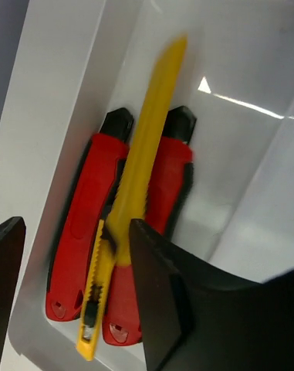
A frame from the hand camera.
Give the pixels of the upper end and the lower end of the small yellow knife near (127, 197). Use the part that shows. (178, 35) and (76, 356)
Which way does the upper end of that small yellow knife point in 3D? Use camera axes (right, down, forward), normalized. (0.30, -0.94, -0.16)
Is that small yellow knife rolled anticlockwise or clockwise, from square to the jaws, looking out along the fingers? clockwise
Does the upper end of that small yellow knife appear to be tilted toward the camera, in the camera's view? yes
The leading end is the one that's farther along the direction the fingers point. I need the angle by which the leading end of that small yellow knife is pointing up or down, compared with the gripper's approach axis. 53 degrees up
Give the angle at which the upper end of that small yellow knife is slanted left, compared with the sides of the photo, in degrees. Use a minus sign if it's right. -18
